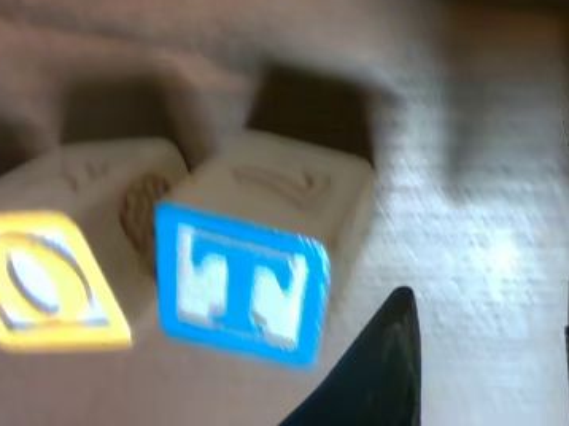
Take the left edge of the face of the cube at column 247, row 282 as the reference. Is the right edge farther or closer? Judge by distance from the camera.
closer
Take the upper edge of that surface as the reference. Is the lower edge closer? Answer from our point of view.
no
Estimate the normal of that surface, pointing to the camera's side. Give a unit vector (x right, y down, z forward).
[-0.38, 0.47, -0.80]
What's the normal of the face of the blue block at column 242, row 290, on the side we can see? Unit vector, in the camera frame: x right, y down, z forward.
[-0.39, 0.47, -0.79]
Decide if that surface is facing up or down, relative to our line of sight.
down
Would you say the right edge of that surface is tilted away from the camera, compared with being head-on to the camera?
no
